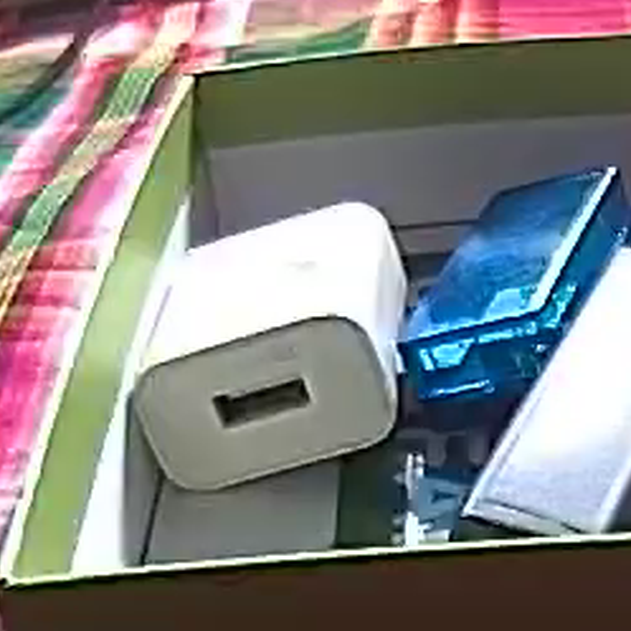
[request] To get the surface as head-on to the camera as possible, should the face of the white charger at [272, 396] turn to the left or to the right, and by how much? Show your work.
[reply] Normal (right, down, forward): [-0.09, 0.40, -0.91]
Result: turn it 7 deg right
